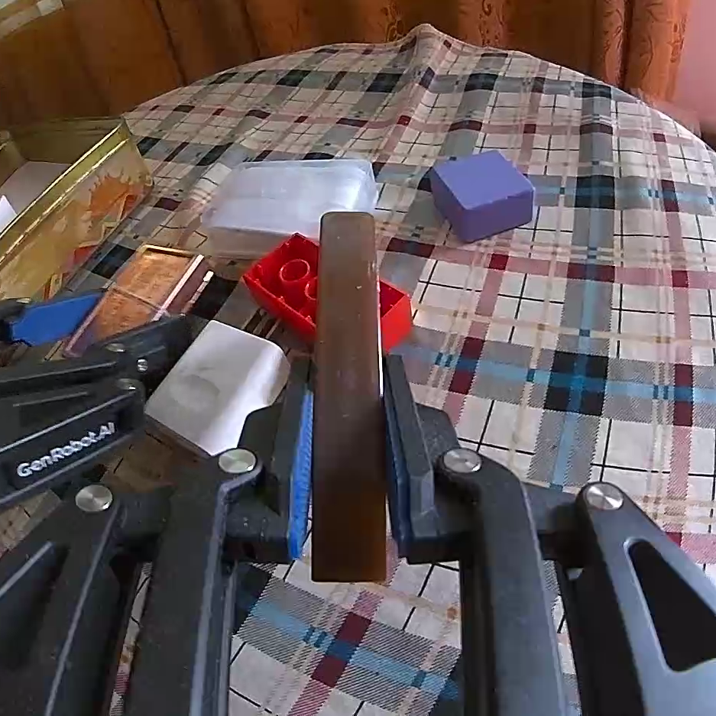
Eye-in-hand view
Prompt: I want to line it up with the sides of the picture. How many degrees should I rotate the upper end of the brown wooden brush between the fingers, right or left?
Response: 0°

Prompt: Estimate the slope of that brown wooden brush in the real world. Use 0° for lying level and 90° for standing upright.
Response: 13°

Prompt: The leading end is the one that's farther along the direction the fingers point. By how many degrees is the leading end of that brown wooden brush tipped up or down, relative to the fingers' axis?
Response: Up by 41°

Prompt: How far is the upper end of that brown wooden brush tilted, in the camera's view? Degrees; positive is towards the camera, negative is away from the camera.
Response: -19

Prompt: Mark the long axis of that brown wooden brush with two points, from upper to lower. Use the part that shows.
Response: (346, 212) and (348, 581)

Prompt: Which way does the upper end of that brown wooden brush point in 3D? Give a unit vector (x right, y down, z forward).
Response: [-0.02, -0.93, 0.36]

